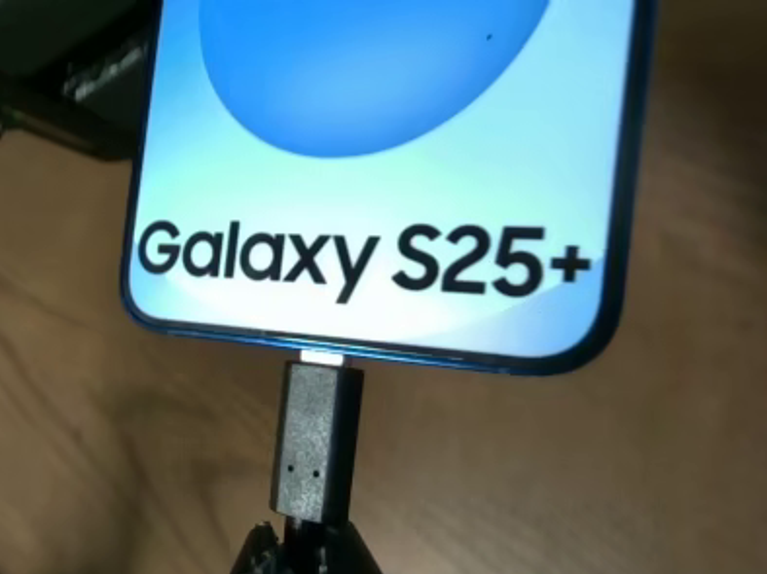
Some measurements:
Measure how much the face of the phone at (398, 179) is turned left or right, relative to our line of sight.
Left by 15 degrees
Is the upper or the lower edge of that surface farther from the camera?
The upper edge
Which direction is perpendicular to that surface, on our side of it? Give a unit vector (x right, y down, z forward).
x=-0.26, y=-0.13, z=-0.96
